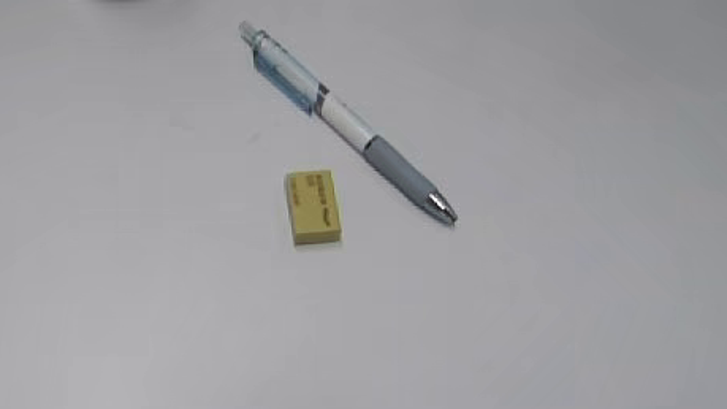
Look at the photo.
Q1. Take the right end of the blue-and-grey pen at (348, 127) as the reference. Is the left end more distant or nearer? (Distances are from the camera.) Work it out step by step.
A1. Ends: left (238, 28); right (455, 221)
Axis, right to left (right, down, forward): x=-0.71, y=-0.64, z=0.28
Result: more distant

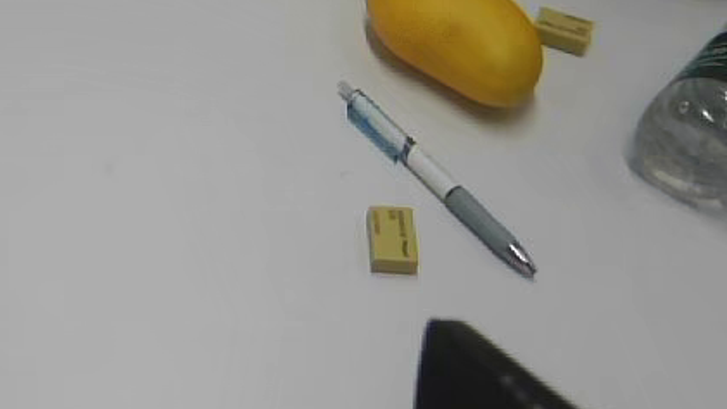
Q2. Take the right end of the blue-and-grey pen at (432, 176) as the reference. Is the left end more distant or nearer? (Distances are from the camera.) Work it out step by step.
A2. Ends: left (336, 86); right (537, 273)
Axis, right to left (right, down, forward): x=-0.63, y=-0.66, z=0.41
Result: more distant

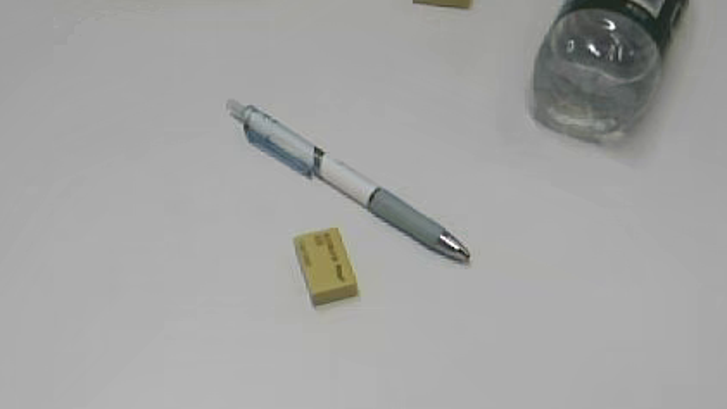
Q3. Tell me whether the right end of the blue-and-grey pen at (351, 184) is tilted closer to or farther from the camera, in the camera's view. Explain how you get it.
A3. Ends: right (470, 257); left (225, 108)
Axis, left to right (right, down, forward): x=0.80, y=0.48, z=-0.37
Result: closer

